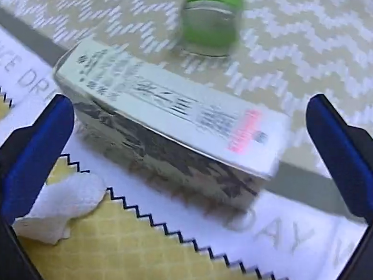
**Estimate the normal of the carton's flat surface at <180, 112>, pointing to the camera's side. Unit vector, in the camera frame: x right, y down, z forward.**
[-0.11, -0.36, -0.93]

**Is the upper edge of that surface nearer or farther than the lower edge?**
farther

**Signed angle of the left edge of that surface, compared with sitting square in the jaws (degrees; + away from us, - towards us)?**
6

